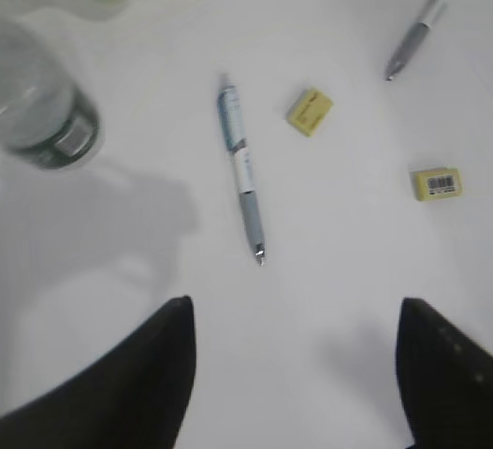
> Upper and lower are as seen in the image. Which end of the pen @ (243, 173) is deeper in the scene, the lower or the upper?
upper
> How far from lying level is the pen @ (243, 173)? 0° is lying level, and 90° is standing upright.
0°
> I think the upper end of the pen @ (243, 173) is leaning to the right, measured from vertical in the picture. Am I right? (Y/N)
N
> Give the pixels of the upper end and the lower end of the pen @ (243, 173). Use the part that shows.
(223, 77) and (261, 265)
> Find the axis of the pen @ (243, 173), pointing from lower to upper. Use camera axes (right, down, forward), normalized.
[-0.20, -0.98, 0.09]
